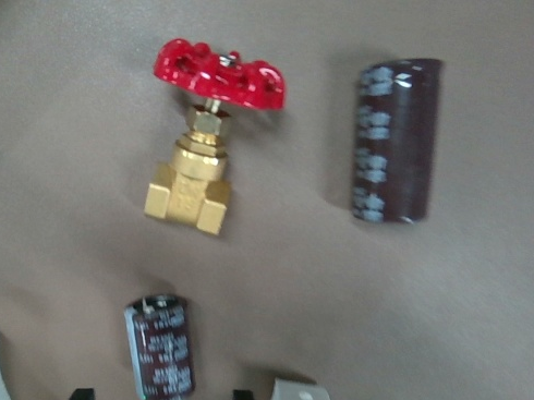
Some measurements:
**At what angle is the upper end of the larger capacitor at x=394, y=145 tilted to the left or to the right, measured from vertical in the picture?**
4 degrees to the right

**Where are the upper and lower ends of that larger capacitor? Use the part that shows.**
x=400, y=59 and x=390, y=223

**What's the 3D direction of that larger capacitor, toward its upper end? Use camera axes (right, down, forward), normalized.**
[-0.02, -1.00, -0.09]

